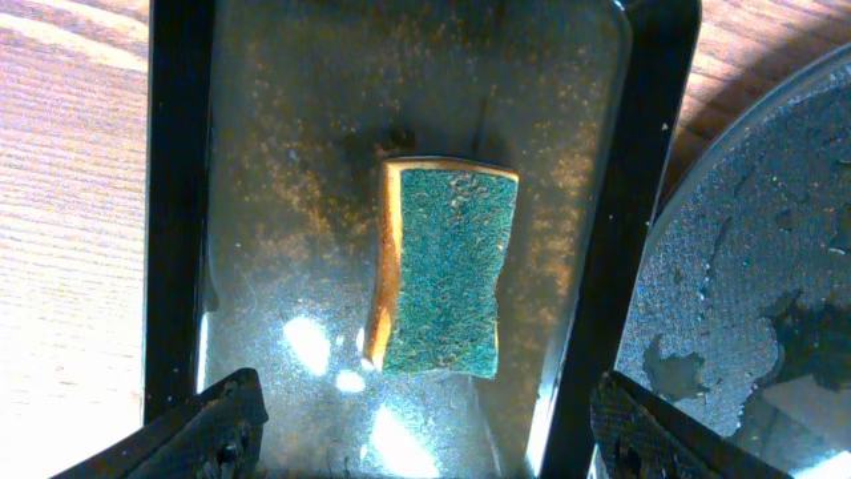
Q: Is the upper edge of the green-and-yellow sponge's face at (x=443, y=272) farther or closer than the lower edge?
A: closer
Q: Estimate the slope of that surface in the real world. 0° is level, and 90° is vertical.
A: 3 degrees
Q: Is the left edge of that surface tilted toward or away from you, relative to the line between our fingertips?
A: toward me
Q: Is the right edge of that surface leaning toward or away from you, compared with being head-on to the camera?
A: away from me
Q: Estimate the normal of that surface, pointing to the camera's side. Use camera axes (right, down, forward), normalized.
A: x=0.15, y=0.21, z=-0.97
